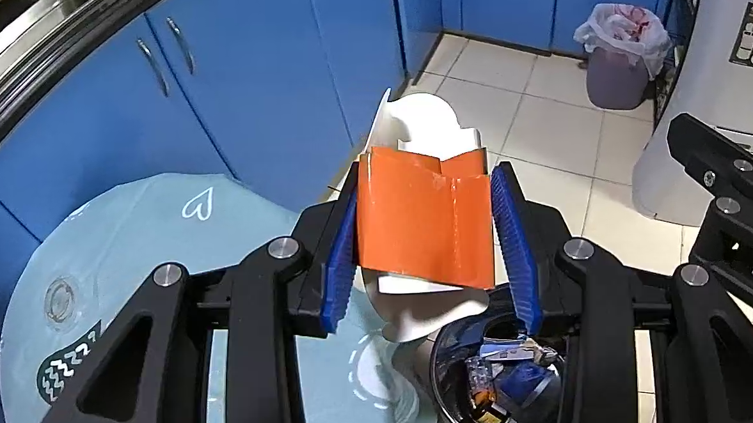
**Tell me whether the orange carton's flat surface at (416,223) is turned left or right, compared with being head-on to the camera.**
Right

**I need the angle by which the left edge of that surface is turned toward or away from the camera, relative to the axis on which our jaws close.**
Toward by 27 deg

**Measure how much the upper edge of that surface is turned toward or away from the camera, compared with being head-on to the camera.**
Away by 7 deg

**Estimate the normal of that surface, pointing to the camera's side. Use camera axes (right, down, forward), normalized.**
x=0.35, y=-0.14, z=-0.93

